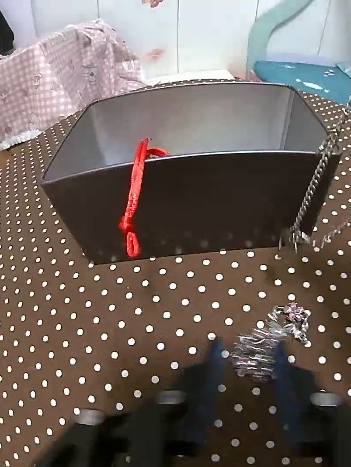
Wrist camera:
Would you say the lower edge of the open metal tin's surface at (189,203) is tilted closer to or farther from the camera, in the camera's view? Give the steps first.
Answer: Normal (right, down, forward): (-0.01, 0.77, -0.64)
Result: Farther.
